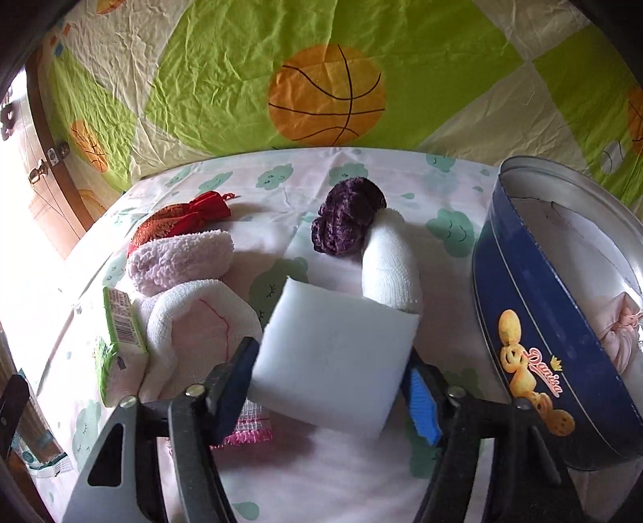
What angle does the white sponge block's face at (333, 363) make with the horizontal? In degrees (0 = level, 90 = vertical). 24 degrees
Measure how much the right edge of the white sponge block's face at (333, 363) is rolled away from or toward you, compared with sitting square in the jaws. toward by 1 degree
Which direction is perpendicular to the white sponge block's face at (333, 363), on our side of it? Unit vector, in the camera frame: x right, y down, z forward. [-0.03, -0.36, -0.93]
